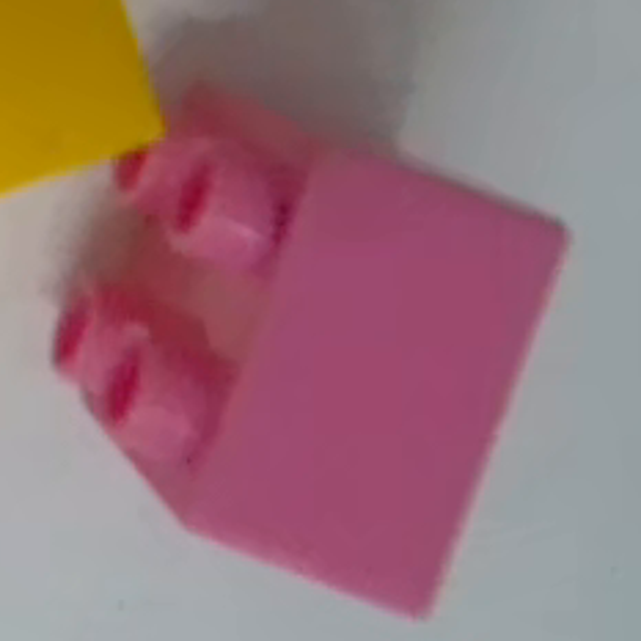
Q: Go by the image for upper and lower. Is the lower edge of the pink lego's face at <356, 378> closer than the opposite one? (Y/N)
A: N
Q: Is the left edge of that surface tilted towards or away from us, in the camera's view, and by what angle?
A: 19 degrees towards
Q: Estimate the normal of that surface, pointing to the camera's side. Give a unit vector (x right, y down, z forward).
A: [0.31, 0.23, -0.92]
